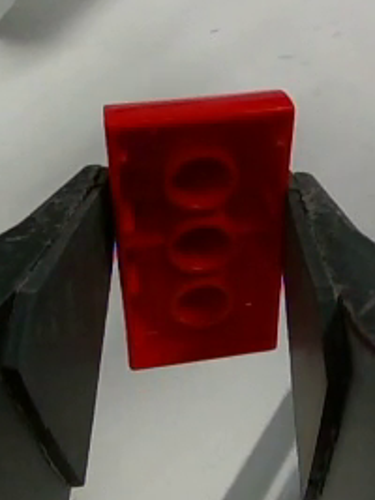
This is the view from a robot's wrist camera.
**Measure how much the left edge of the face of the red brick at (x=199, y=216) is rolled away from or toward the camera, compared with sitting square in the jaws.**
Toward by 10°.

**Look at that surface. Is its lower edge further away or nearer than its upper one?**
Further away.

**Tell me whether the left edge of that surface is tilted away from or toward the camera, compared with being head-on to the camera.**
Toward.

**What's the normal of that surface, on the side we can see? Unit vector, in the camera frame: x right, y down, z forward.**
x=0.12, y=0.66, z=-0.74

